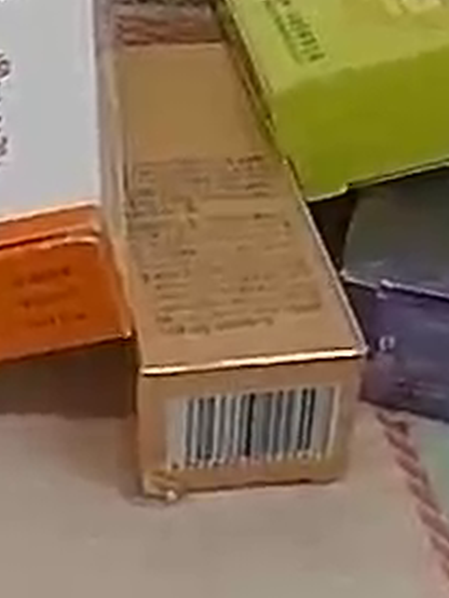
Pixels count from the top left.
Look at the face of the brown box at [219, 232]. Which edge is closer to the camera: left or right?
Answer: the left edge
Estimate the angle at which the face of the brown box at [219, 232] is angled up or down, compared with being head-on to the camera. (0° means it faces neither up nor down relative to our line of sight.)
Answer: up by 52°
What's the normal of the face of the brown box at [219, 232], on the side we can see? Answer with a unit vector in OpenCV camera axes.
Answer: x=0.10, y=-0.75, z=-0.65
